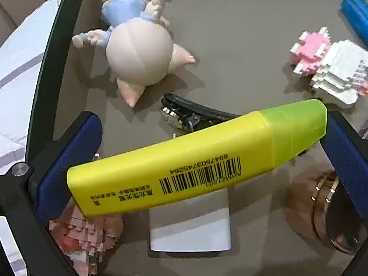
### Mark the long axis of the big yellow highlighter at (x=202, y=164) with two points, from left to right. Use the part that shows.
(x=70, y=193) and (x=328, y=113)

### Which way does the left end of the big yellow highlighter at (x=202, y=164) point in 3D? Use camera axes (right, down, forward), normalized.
x=-0.96, y=0.29, z=-0.04

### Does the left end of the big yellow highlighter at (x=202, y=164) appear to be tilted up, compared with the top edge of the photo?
no

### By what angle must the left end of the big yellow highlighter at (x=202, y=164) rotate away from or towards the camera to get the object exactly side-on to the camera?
turn it away from the camera by 6°

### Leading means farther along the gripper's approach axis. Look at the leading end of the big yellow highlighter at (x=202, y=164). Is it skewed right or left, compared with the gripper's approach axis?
right

